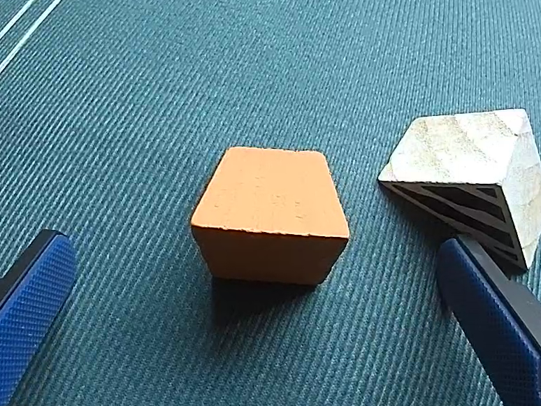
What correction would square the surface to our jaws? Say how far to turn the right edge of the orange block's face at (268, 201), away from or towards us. 0 deg.
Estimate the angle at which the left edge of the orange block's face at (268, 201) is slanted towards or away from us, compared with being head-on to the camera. 2 deg towards.
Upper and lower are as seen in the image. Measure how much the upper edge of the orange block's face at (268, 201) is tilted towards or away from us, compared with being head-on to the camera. 47 deg away.
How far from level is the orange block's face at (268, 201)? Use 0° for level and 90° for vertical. 23 deg.
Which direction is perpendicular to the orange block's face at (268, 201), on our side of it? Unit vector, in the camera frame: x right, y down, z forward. x=0.03, y=-0.73, z=-0.69
